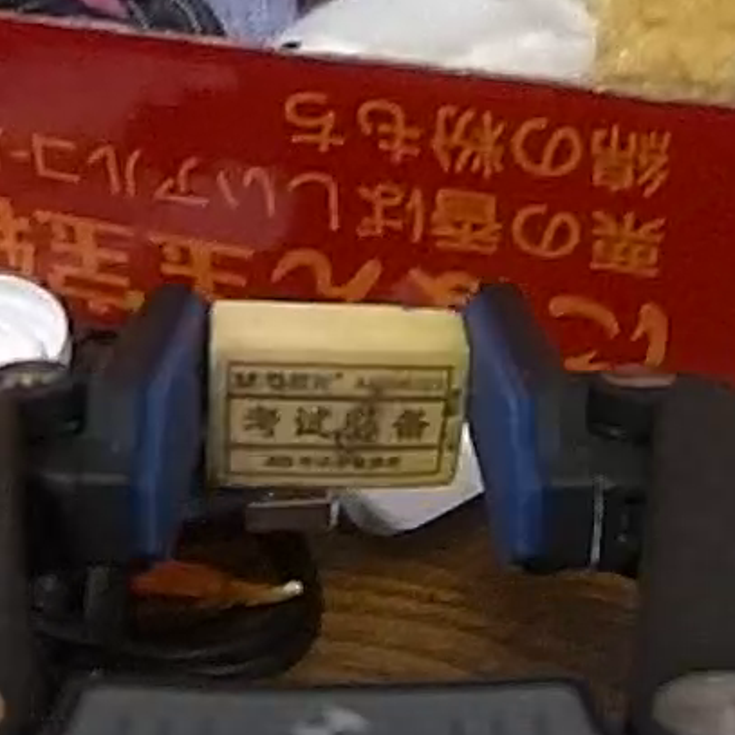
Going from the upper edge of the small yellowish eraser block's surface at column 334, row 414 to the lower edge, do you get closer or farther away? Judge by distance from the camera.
Farther away
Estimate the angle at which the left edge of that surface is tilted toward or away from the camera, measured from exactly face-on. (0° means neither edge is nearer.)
Toward by 5°
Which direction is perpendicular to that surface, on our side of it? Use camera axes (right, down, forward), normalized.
[0.09, 0.56, -0.83]
